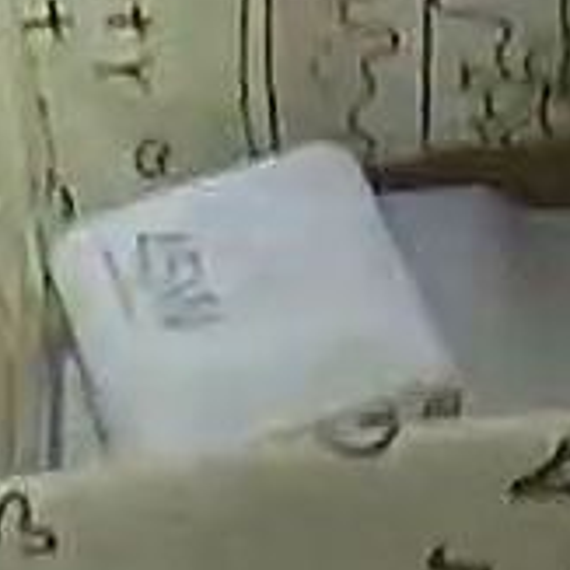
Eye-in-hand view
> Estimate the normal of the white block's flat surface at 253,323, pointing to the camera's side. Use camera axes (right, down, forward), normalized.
x=-0.18, y=-0.73, z=-0.66
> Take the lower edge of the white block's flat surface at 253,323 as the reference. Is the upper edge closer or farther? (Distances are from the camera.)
farther
